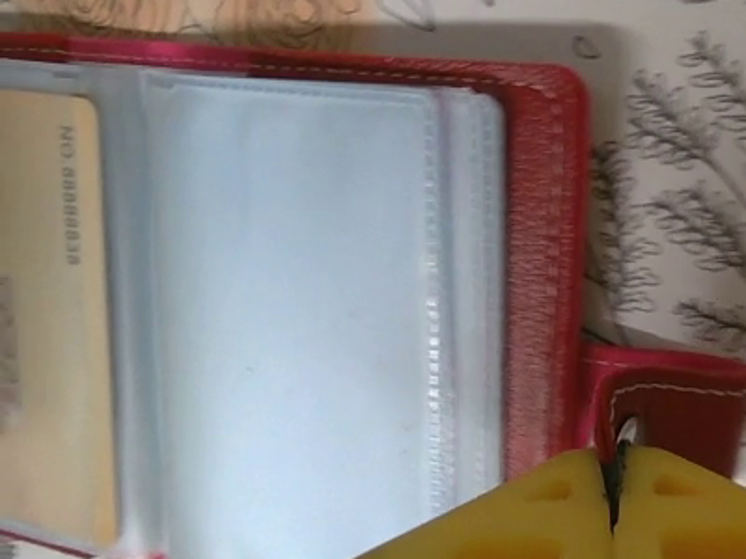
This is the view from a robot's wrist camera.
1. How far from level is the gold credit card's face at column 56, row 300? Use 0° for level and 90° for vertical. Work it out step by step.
Normal (right, down, forward): x=-0.57, y=0.25, z=-0.78
Up: x=-0.54, y=0.23, z=-0.81
Result: 3°
